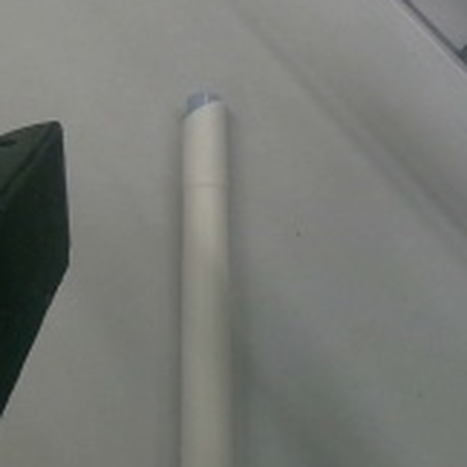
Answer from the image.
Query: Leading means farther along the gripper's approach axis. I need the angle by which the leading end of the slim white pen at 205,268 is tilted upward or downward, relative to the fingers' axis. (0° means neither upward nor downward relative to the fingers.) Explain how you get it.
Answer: Ends: upper 205,93; lower 206,465
Axis, lower to upper (right, down, forward): (-0.01, -0.98, 0.17)
Fingers: (-0.04, -0.47, 0.88)
Result: 52 degrees up
